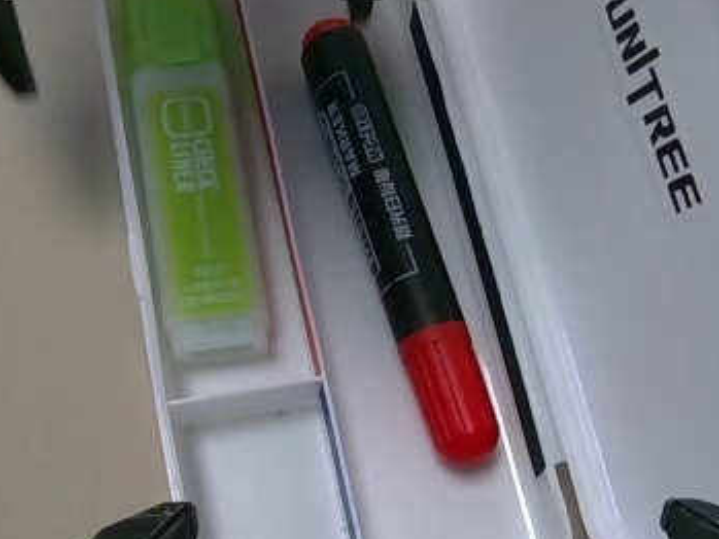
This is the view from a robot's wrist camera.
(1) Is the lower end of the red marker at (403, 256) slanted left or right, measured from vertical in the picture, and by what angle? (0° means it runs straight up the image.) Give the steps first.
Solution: Ends: lower (477, 464); upper (320, 23)
Result: 20 deg right
